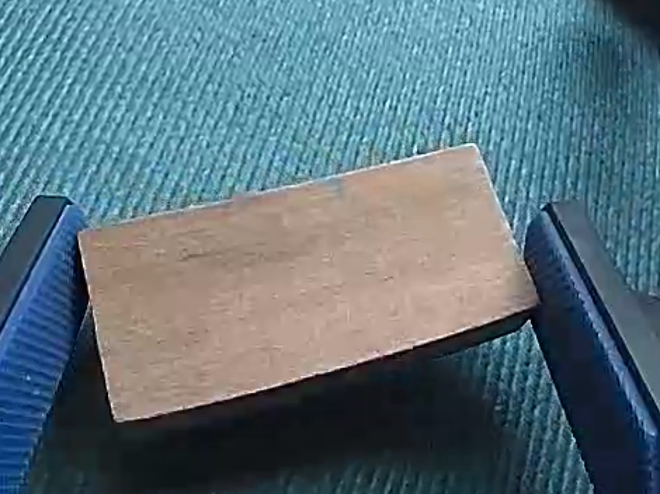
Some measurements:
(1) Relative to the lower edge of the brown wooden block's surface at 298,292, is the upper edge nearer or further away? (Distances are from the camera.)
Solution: Further away
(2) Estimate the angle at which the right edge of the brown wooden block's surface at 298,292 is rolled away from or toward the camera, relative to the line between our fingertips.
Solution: 4 degrees away from the camera
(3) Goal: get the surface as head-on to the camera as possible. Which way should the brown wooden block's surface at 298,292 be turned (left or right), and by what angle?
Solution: Turn it 5 degrees left
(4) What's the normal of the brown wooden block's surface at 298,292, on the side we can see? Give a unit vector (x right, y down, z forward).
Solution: [0.11, -0.38, -0.92]
